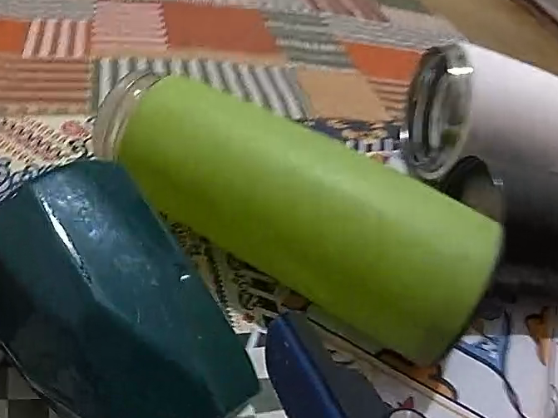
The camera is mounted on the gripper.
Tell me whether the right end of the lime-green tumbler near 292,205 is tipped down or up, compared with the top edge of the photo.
Down
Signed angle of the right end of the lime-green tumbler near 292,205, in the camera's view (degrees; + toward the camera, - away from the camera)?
12
